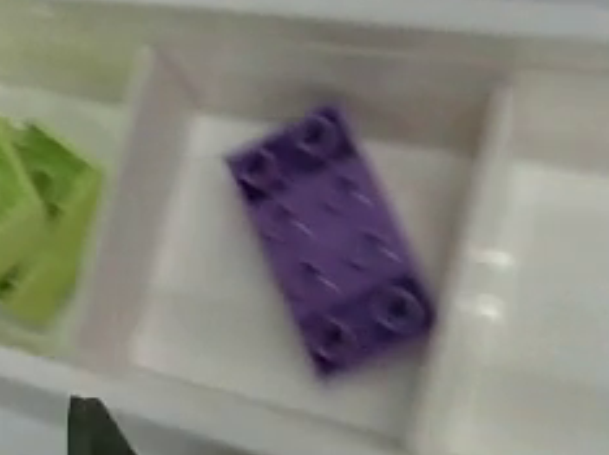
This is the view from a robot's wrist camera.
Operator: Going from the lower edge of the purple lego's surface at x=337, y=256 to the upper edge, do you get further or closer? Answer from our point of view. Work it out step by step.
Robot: Normal (right, down, forward): [-0.27, -0.21, -0.94]
Result: further
